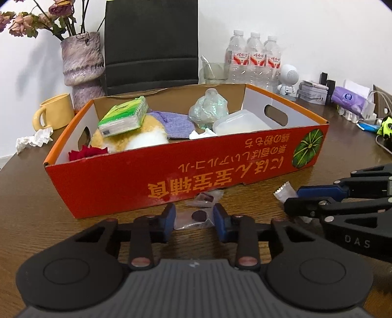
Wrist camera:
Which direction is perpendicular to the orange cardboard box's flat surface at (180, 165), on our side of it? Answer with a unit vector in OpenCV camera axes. (0.31, 0.58, -0.76)
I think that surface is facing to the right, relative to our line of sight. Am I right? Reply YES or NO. YES
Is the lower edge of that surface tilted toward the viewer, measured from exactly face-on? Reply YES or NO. NO
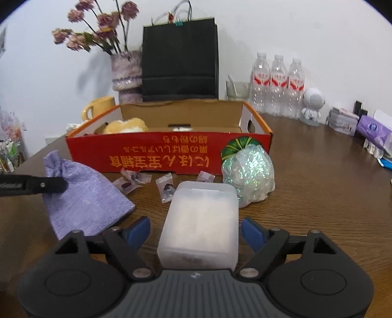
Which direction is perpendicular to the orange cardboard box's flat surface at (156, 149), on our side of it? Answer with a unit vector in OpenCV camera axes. (-0.07, 0.53, -0.84)
